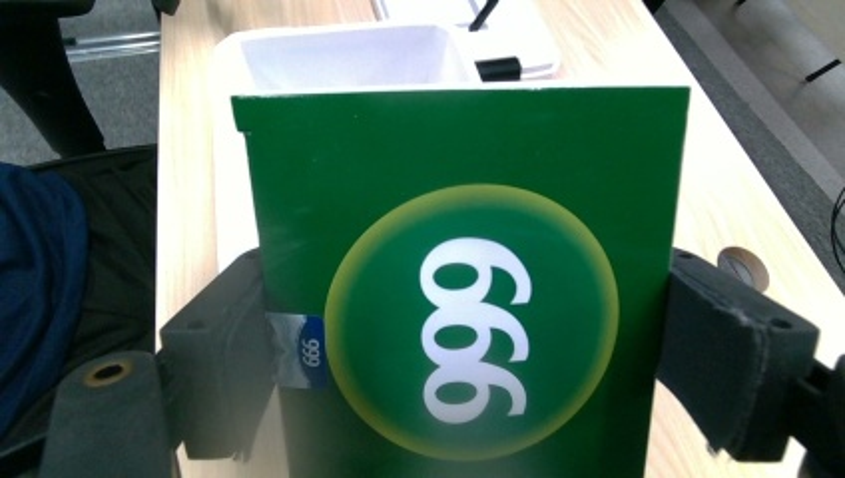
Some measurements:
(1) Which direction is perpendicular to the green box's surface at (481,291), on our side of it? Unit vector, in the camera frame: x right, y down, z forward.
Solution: [0.01, 0.26, -0.97]
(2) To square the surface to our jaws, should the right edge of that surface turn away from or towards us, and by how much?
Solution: 0°
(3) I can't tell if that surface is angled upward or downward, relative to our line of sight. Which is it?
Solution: down
